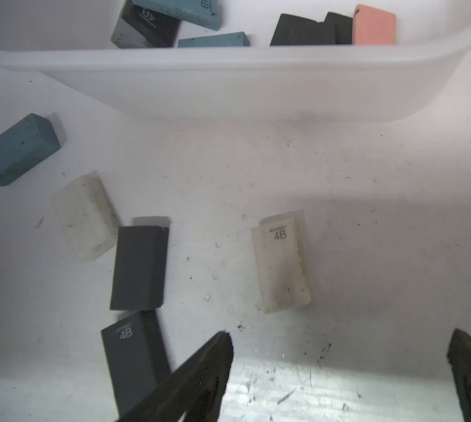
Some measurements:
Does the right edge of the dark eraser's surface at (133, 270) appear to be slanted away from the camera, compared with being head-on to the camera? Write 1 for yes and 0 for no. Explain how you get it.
Normal (right, down, forward): [-0.43, -0.16, -0.89]
Result: 0
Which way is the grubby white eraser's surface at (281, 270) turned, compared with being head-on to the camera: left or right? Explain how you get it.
Normal (right, down, forward): [-0.46, -0.17, -0.87]
Result: left
